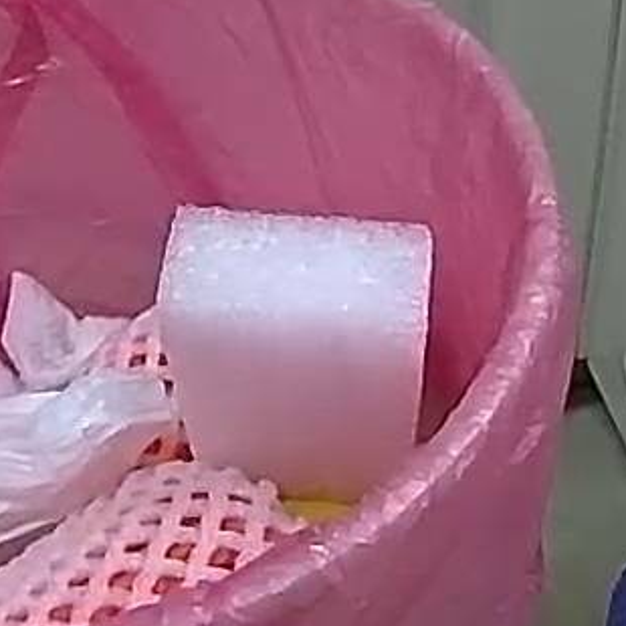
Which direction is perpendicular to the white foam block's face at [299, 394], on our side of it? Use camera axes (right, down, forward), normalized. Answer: [-0.14, 0.69, -0.71]
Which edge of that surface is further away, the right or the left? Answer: the left edge
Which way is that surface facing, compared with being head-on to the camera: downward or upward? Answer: downward
